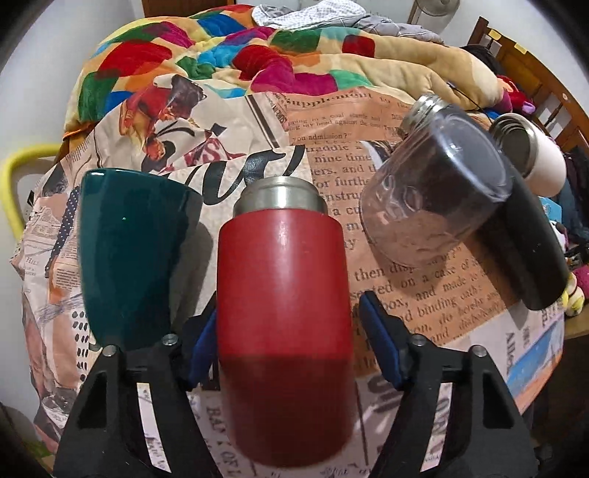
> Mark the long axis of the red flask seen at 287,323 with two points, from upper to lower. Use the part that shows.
278,174 and 300,467
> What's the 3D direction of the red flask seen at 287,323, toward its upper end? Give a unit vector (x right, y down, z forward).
(-0.08, -0.93, 0.35)
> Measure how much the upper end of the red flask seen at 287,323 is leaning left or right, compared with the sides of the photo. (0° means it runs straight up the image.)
4 deg left
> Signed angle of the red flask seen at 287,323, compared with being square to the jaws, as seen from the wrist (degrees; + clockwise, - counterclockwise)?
-5
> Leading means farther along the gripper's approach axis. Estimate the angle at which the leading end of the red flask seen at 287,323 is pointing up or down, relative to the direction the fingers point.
54 deg up
